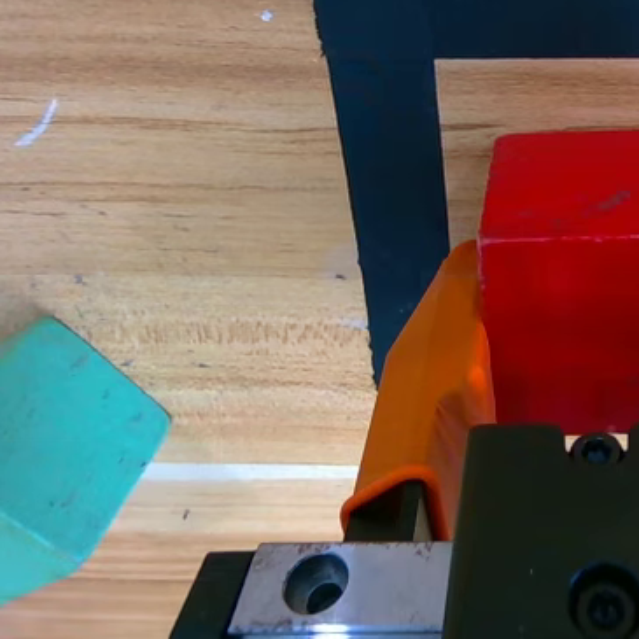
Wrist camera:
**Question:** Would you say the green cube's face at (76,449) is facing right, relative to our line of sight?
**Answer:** Yes.

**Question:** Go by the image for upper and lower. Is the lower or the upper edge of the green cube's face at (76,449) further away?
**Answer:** Upper.

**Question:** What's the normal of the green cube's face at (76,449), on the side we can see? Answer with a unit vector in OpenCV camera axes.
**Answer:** [0.73, -0.39, -0.57]

